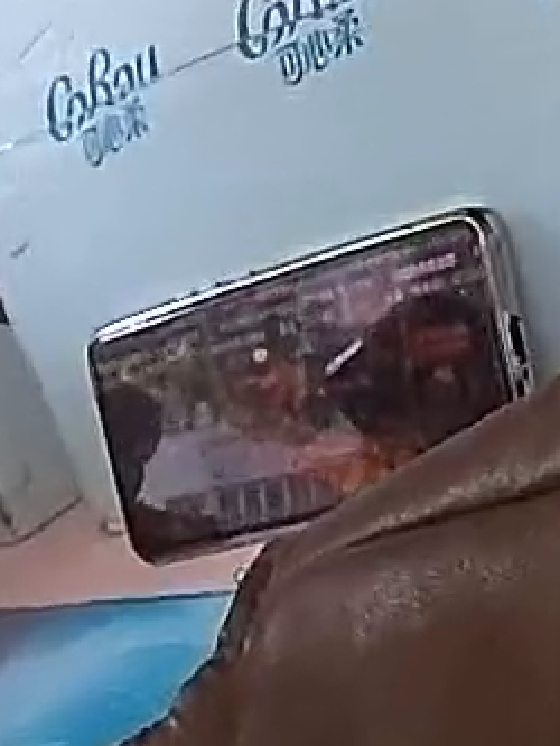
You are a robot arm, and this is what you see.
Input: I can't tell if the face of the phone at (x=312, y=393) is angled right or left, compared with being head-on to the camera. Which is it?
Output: left
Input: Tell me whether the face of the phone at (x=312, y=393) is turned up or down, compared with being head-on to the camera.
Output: down
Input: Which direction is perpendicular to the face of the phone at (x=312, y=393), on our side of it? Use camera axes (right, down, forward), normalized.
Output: (-0.63, 0.15, -0.77)
